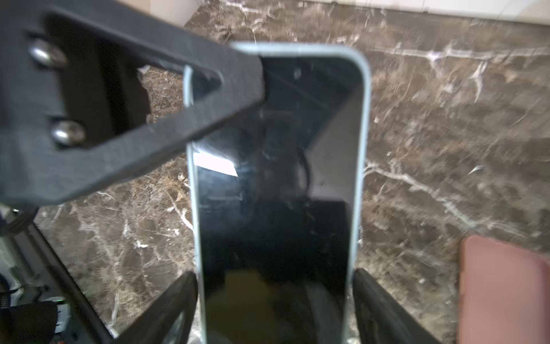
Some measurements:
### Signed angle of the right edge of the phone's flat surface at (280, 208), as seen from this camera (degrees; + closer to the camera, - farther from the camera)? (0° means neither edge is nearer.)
-2

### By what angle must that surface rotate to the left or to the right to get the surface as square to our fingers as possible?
0 degrees

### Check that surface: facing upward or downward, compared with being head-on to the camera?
Down

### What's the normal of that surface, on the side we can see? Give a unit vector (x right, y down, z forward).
(0.00, 0.19, -0.98)

